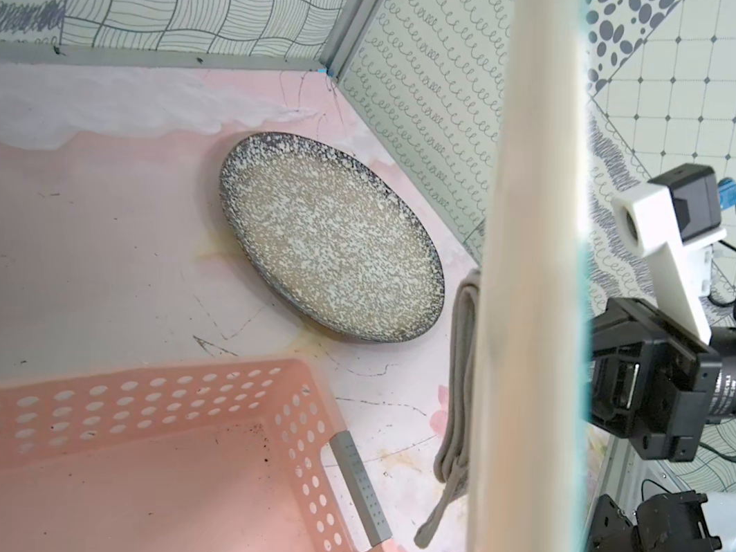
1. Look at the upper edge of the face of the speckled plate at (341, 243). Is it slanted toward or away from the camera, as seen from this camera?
Away from the camera.
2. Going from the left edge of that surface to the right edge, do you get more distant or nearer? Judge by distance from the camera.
More distant.
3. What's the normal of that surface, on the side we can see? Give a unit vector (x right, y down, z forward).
(0.49, -0.59, -0.64)
